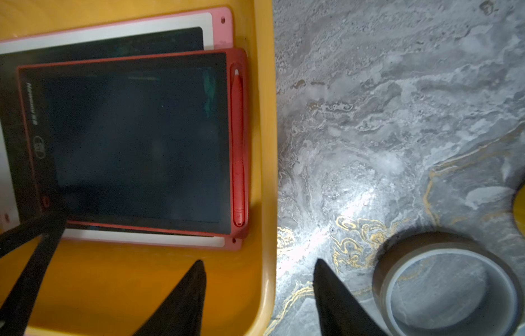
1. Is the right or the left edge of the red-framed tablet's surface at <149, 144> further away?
the left edge
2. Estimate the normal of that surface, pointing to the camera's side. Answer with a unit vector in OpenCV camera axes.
(-0.14, 0.16, -0.98)
